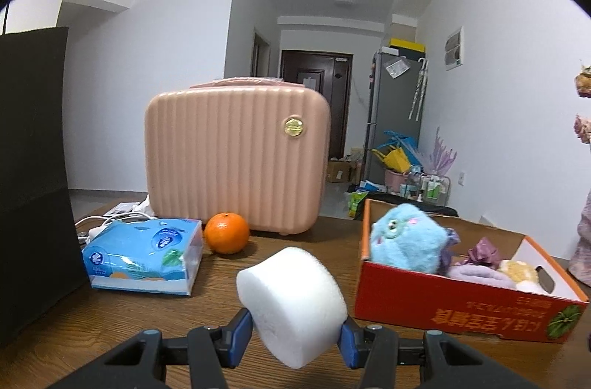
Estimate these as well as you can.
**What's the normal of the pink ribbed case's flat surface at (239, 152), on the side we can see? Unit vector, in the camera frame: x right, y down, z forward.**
x=-0.11, y=0.26, z=-0.96

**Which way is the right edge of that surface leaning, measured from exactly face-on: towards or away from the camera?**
towards

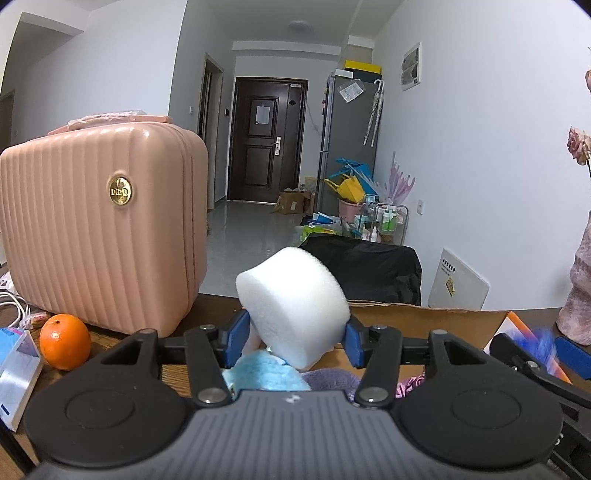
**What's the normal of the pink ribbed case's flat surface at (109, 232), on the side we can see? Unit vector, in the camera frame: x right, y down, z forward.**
x=0.03, y=0.32, z=-0.95

